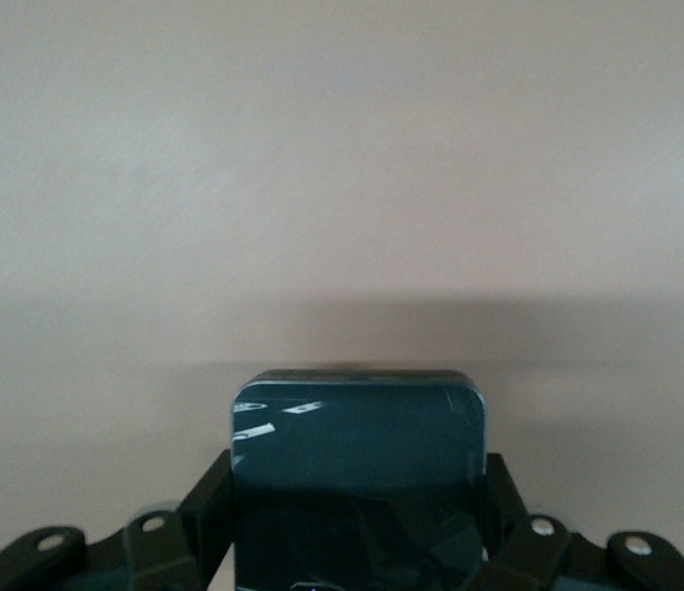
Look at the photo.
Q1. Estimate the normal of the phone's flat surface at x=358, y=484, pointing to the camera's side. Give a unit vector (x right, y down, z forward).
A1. [-0.11, 0.06, -0.99]

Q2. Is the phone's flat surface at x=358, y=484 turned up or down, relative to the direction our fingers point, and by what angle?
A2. 3° up.

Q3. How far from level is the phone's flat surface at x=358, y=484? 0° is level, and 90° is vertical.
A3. 4°.

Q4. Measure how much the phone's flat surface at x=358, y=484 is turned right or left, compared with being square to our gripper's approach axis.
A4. 0°.

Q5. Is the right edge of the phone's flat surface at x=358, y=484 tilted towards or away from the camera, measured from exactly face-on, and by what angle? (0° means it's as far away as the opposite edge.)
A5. 5° towards.

